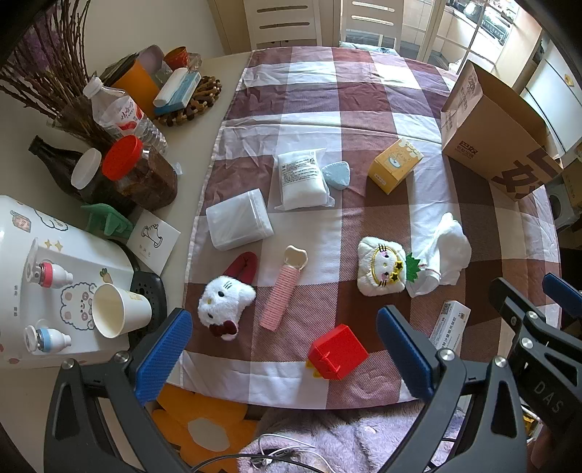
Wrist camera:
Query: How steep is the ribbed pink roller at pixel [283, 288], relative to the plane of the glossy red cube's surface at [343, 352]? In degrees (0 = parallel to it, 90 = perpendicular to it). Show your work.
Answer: Ends: upper [300, 248]; lower [265, 328]
Axis, lower to upper (right, down, forward): [0.39, -0.88, 0.27]
Other normal: [0.09, -0.30, -0.95]
Result: 2°
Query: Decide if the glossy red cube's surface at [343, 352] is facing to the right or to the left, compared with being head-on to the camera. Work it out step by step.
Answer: Normal (right, down, forward): [0.09, -0.30, -0.95]
Result: Right
